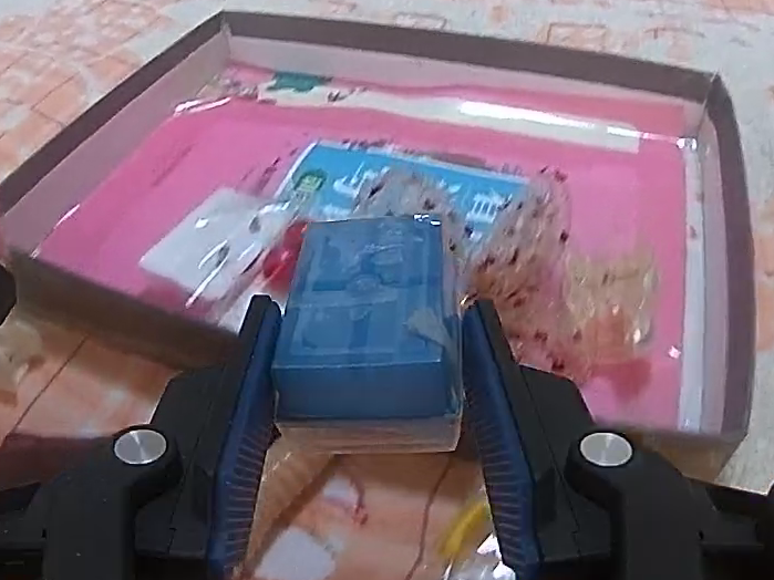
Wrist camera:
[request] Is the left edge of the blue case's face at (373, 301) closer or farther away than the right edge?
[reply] farther away
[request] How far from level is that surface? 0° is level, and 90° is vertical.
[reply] 6°
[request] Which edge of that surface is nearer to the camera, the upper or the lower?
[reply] lower
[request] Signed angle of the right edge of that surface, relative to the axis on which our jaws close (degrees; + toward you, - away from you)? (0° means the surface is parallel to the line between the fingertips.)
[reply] 8
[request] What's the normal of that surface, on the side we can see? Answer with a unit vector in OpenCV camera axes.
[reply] (-0.11, -0.69, -0.72)
